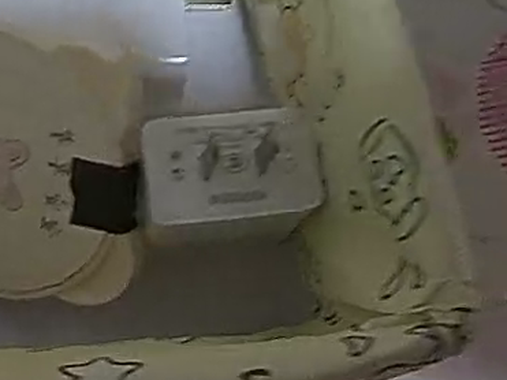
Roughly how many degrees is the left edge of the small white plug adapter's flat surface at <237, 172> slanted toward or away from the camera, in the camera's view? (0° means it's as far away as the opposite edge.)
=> 6° toward
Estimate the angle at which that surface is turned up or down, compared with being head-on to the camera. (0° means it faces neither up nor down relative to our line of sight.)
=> 11° up
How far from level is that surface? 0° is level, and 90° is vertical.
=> 4°
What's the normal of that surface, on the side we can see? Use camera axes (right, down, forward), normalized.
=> (0.12, -0.17, -0.98)
